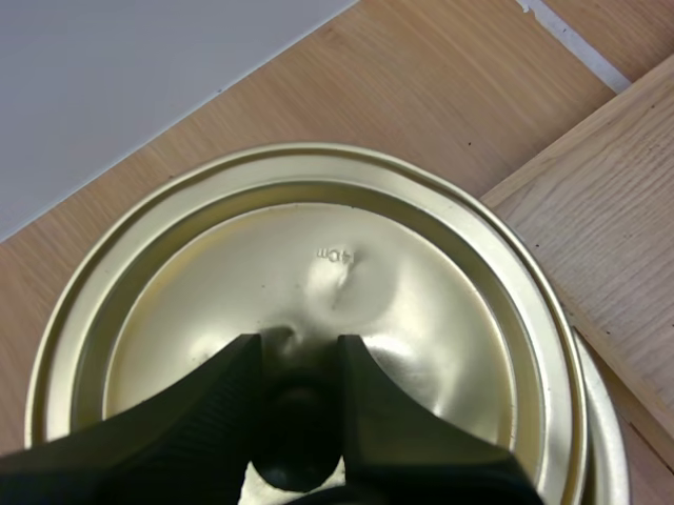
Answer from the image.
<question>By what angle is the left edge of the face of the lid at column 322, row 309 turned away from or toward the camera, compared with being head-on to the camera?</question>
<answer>away by 5 degrees</answer>
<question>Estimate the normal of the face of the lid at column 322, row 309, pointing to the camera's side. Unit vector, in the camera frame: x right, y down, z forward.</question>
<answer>[-0.05, -0.13, -0.99]</answer>
